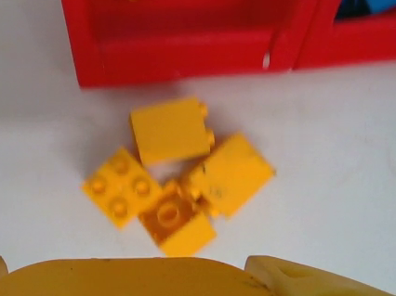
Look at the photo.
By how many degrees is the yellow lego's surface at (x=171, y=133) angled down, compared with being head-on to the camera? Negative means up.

-4

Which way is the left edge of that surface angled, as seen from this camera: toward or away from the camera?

toward

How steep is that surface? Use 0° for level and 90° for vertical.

0 degrees

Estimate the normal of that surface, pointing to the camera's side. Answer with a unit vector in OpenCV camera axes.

(0.21, -0.04, -0.98)

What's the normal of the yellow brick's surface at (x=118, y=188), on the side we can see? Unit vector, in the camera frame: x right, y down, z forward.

(0.19, -0.04, -0.98)

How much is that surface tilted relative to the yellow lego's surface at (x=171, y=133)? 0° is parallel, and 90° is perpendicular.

1 degree

